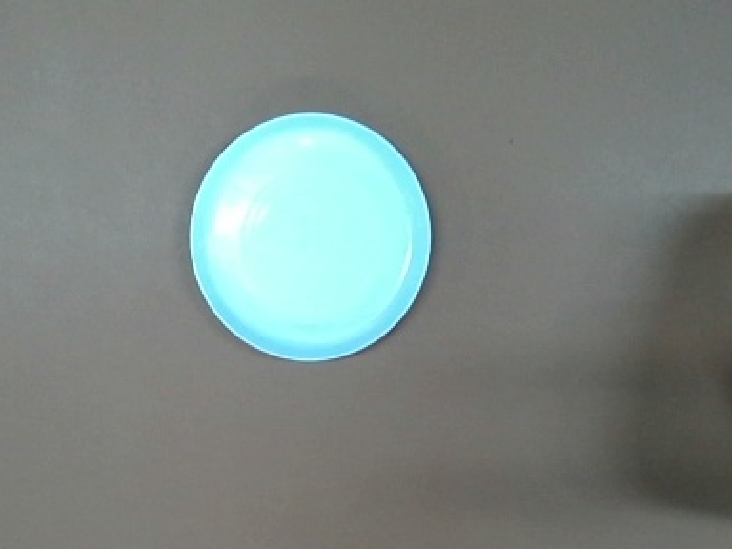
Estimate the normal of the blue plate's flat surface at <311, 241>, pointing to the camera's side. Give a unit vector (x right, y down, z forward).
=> x=0.02, y=0.03, z=-1.00
